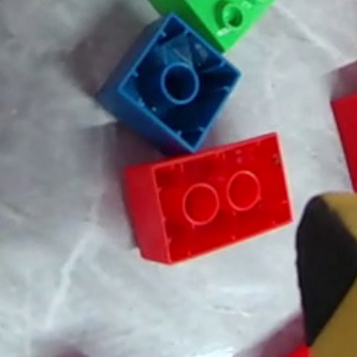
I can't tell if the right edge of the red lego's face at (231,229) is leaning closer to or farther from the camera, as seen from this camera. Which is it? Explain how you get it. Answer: Normal (right, down, forward): x=0.39, y=0.03, z=-0.92
Result: Farther from the camera
